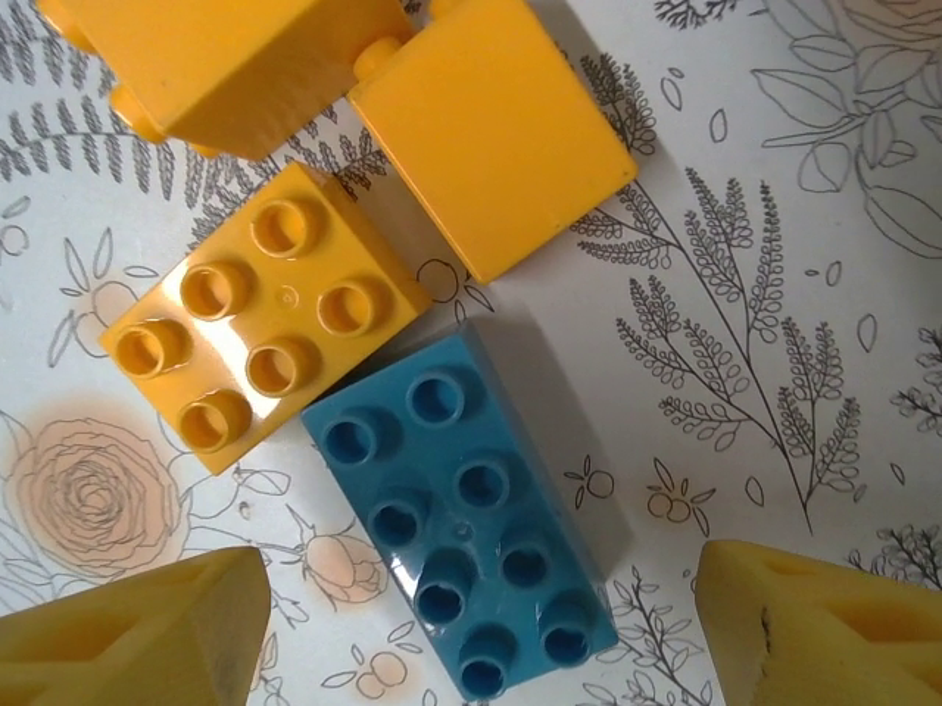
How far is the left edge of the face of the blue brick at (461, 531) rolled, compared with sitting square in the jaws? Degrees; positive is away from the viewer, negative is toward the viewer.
4
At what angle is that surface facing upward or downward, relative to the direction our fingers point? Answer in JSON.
{"direction": "up", "degrees": 16}
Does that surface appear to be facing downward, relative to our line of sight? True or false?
true
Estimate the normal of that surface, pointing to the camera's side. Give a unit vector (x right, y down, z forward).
[-0.07, 0.16, -0.99]
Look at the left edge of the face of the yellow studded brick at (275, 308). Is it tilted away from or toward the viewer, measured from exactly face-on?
away
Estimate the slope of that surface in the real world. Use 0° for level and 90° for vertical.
0°
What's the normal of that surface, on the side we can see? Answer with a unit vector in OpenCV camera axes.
[-0.08, 0.19, -0.98]
